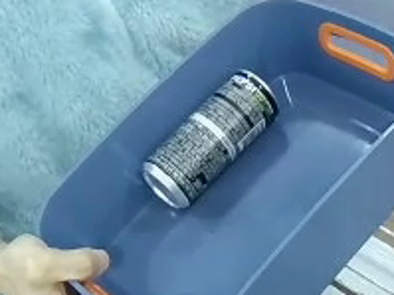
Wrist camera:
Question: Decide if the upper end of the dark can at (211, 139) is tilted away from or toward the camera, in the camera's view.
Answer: away

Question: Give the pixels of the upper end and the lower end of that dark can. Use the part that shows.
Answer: (265, 83) and (159, 197)

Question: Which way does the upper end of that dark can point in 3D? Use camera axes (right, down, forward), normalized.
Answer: (0.65, -0.70, 0.29)

